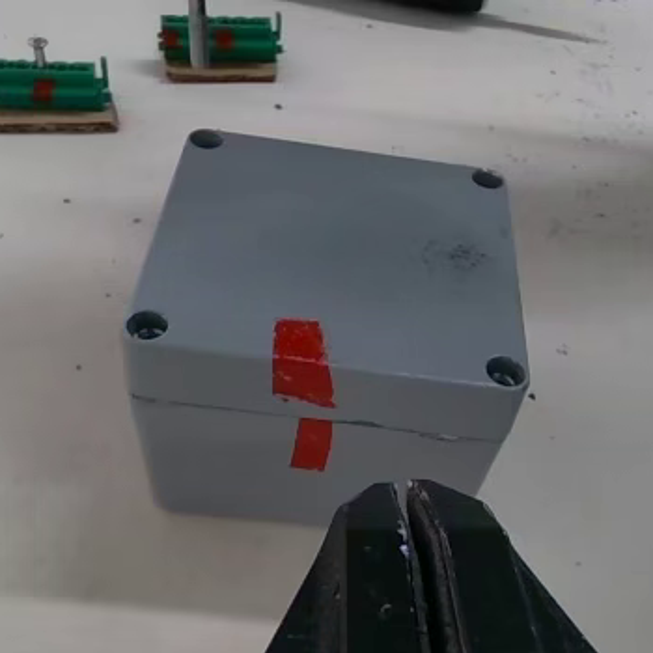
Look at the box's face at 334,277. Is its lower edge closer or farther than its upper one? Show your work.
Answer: Normal (right, down, forward): x=0.10, y=-0.71, z=-0.70
Result: Closer.
